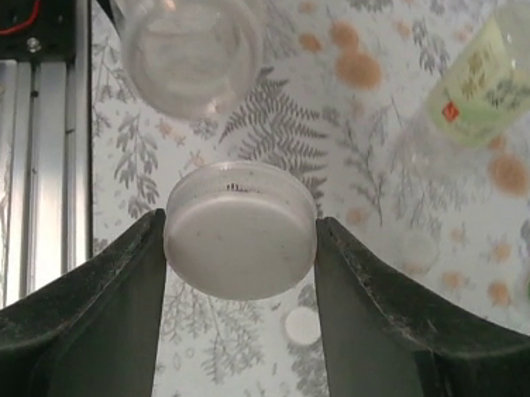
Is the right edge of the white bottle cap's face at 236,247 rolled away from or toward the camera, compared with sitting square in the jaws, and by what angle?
0 degrees
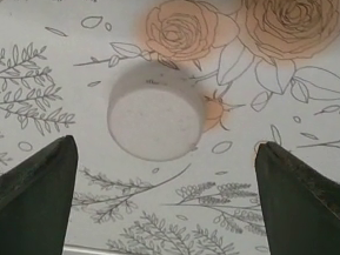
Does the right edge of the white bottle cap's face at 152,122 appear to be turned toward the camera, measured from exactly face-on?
yes
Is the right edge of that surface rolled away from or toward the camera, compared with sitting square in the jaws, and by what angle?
10 degrees toward the camera
